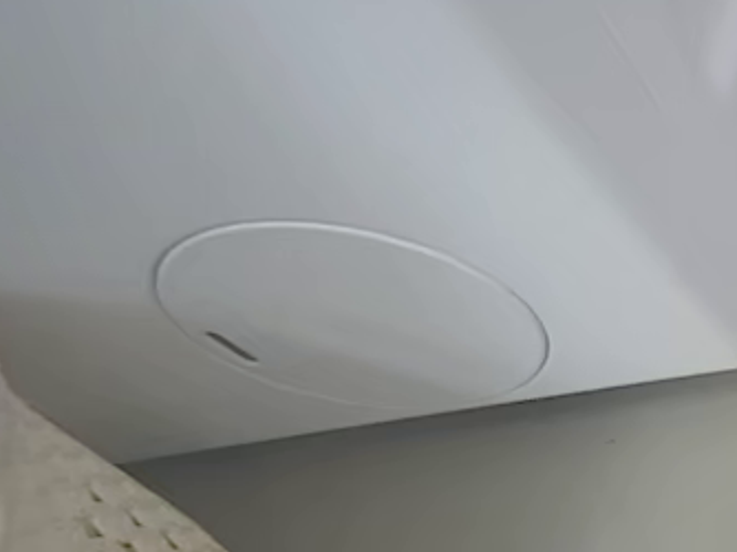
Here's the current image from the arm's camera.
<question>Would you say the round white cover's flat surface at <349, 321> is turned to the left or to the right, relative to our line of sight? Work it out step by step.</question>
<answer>Normal (right, down, forward): (-0.21, 0.82, -0.52)
Result: Left</answer>
